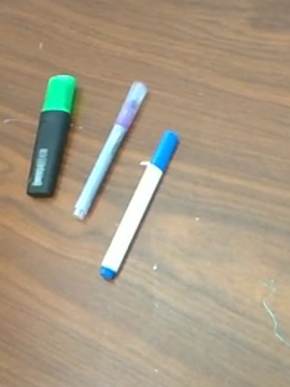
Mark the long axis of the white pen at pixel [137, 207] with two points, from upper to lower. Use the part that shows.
[173, 131] and [104, 278]

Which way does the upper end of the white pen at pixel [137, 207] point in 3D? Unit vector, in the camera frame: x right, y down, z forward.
x=0.41, y=-0.87, z=0.29

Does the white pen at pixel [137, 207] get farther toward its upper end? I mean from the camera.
Yes.

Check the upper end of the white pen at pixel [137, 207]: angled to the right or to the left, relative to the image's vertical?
To the right.

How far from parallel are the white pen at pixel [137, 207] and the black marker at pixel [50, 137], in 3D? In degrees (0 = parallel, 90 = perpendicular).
17 deg.

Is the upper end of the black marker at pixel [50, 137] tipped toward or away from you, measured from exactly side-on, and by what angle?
25 deg away from me.

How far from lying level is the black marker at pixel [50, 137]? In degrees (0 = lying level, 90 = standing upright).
4 deg.

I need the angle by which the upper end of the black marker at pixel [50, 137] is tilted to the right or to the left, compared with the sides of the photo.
10 deg to the right.

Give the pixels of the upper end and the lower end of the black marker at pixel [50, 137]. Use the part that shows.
[62, 73] and [40, 198]

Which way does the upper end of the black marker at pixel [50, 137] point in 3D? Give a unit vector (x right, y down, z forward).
x=0.13, y=-0.92, z=0.36

